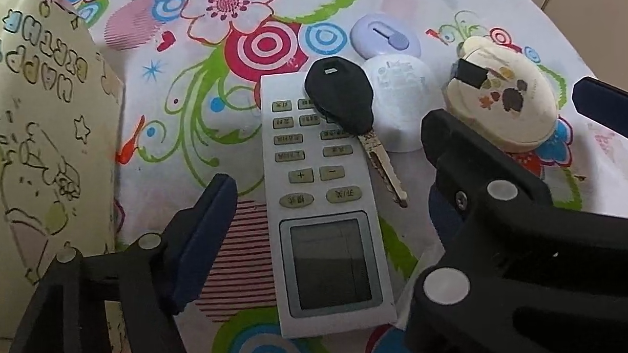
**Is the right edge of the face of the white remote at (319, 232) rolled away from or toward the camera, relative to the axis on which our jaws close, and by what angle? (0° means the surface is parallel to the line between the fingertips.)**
Away by 1 degree

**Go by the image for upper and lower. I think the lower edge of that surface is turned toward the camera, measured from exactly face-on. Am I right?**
Yes

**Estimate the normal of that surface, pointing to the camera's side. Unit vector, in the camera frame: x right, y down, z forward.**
[-0.01, -0.31, -0.95]

